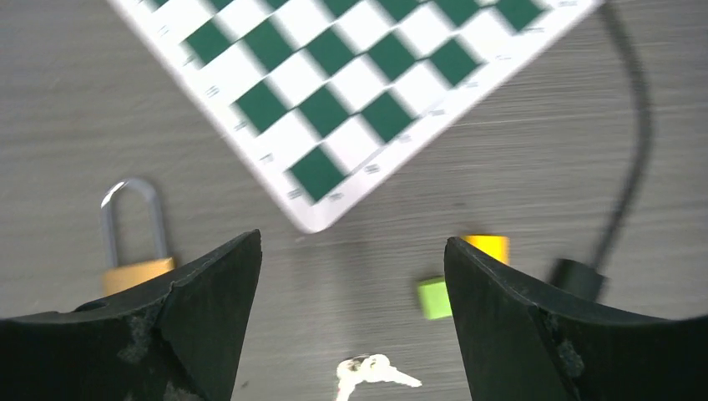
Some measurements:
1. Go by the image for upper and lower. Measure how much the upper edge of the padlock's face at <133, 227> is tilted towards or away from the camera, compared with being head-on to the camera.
away by 2°
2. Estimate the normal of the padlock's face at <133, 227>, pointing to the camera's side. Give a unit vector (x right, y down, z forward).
[-0.01, -0.10, -1.00]
